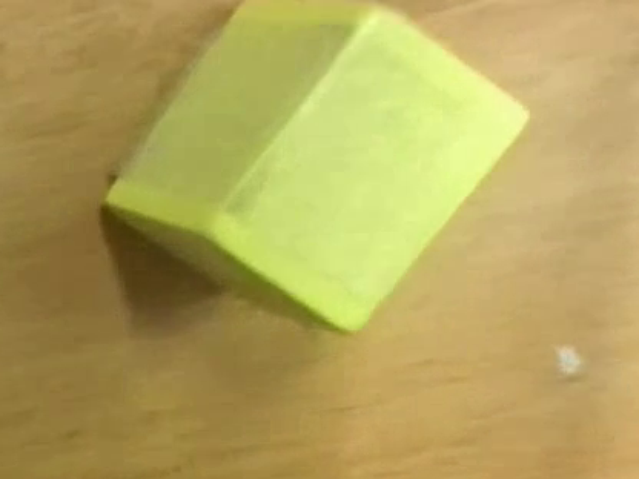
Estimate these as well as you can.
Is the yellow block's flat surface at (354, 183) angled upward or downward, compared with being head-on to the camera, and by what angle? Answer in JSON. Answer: {"direction": "down", "degrees": 4}
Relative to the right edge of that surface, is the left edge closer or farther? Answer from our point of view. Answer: Closer.
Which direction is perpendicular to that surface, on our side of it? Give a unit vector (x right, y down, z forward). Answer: x=0.48, y=0.10, z=-0.87
